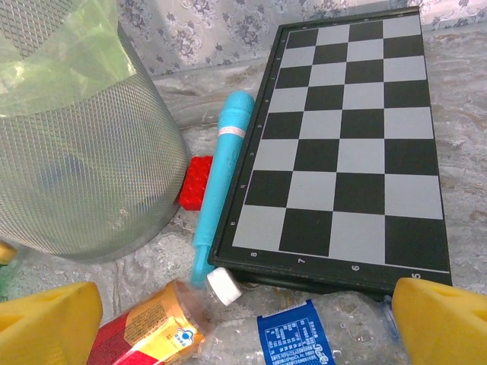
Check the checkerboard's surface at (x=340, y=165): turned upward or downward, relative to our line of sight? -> Upward.
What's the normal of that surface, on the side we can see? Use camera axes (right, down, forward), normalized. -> x=-0.28, y=-0.55, z=-0.79
